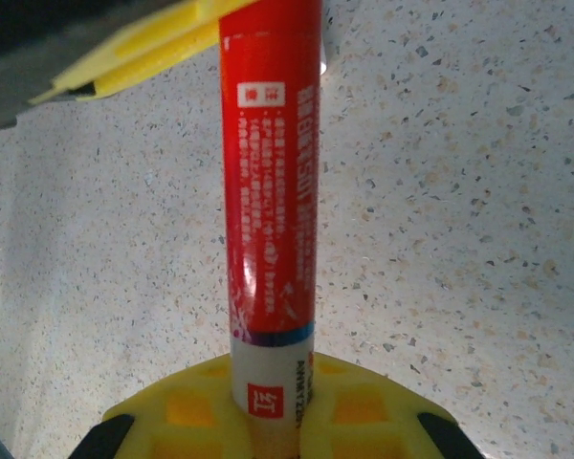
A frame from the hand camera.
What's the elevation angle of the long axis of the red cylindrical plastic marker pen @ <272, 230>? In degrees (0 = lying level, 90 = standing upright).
13 degrees

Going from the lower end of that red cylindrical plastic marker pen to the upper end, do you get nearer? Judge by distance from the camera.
yep

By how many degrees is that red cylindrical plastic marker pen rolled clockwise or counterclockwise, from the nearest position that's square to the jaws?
0 degrees

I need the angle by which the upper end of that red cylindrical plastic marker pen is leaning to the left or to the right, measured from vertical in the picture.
left by 1 degree

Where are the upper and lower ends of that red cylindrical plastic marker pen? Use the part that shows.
<269, 0> and <274, 458>

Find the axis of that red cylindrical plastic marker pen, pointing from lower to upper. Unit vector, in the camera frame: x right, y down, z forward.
[0.00, -0.97, -0.26]

